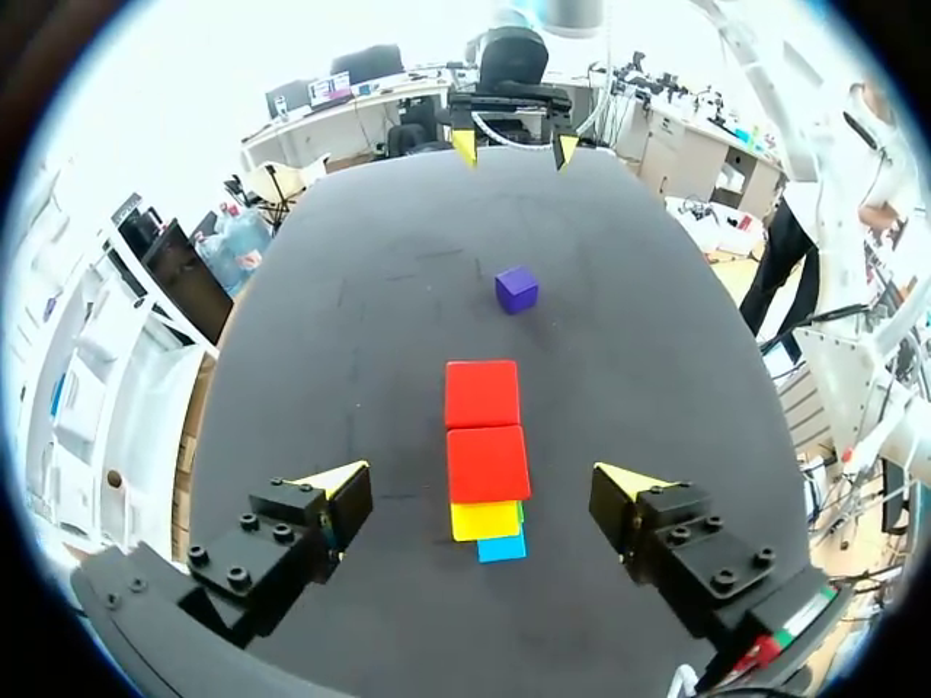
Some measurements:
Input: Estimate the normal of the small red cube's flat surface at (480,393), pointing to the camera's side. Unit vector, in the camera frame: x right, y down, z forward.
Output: x=-0.08, y=-0.52, z=-0.85
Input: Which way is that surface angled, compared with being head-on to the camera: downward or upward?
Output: Up.
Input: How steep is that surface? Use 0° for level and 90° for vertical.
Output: 1 degree.
